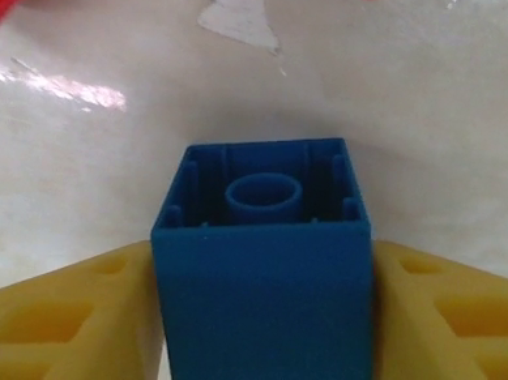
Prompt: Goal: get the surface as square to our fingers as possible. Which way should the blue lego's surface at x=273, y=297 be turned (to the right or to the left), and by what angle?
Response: Turn it 2 deg right

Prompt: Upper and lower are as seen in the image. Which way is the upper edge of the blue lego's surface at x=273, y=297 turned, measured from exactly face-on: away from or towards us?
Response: Towards

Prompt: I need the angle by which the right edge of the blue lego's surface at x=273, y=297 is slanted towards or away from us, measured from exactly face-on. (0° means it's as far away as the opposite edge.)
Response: 0 deg

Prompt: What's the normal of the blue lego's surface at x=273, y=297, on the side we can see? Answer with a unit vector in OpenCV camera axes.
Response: (-0.04, 0.42, -0.91)

